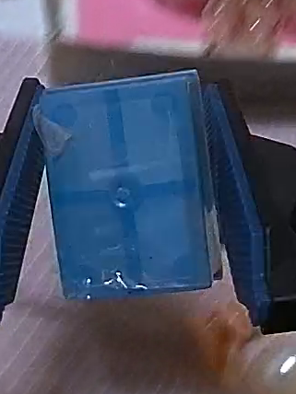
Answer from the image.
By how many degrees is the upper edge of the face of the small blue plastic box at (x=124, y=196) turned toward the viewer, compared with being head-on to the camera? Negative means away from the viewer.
4
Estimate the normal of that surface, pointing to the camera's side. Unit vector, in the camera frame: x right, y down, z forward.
(0.03, 0.08, -1.00)
